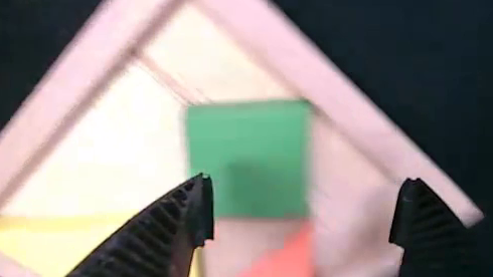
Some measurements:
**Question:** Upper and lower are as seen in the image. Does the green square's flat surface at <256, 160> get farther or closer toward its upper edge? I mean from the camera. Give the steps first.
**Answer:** Normal (right, down, forward): x=-0.02, y=0.41, z=-0.91
Result: closer

